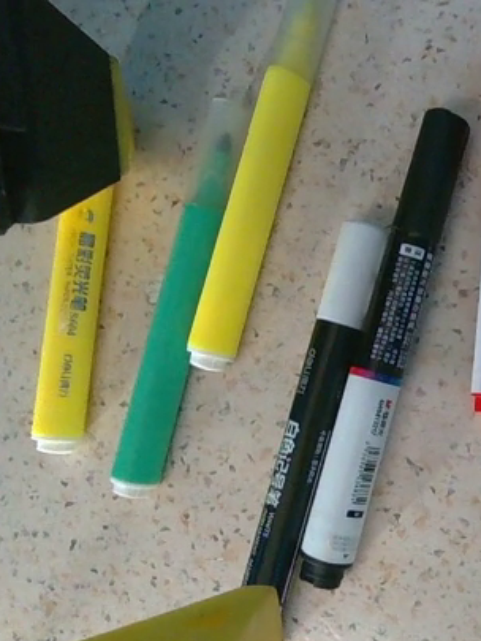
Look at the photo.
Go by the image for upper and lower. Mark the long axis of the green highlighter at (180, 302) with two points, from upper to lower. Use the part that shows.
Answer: (233, 105) and (129, 495)
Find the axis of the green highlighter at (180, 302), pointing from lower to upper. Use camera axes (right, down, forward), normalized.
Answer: x=0.26, y=-0.96, z=0.06
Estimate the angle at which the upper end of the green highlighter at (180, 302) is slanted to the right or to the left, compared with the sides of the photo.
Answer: right by 15°
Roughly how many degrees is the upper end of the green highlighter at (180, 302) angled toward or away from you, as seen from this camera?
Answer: away by 4°
